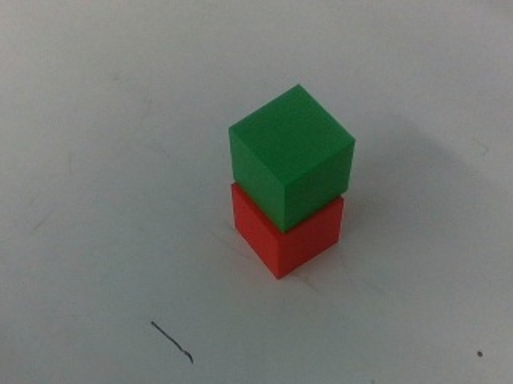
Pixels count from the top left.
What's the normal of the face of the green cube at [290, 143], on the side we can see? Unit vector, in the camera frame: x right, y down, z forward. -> x=-0.02, y=-0.56, z=-0.83
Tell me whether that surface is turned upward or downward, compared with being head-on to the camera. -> Up
